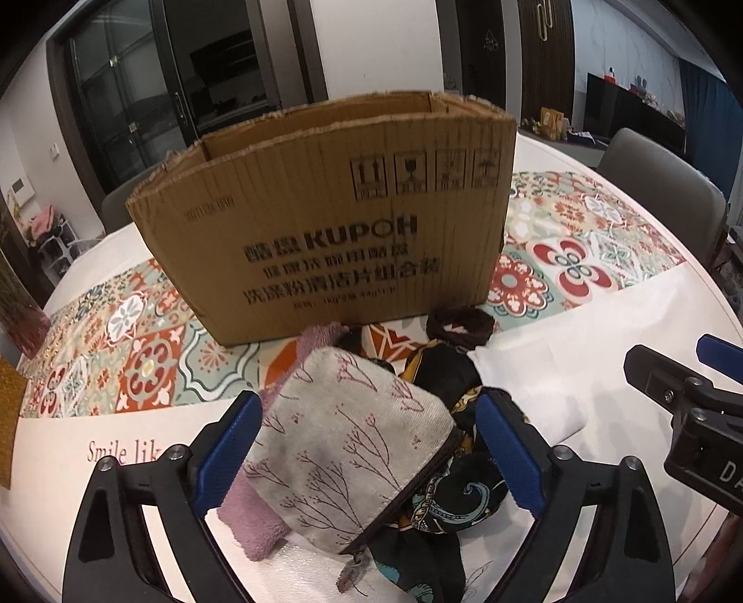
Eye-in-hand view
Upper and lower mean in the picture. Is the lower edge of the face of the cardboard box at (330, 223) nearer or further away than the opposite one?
Further away.
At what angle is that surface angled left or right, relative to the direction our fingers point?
Right by 8°.
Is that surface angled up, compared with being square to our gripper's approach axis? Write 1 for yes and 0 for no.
0
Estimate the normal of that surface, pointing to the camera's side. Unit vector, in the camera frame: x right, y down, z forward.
x=0.12, y=0.73, z=-0.67
